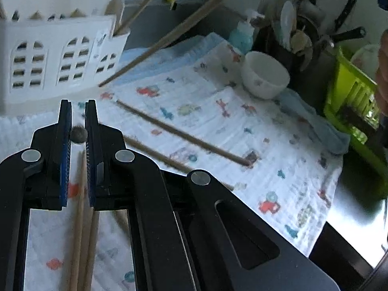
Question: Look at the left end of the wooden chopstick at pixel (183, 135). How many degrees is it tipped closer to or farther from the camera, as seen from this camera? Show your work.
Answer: Ends: left (115, 101); right (251, 165)
Axis, right to left (right, down, forward): (-0.89, -0.44, -0.12)
Result: 4 deg closer

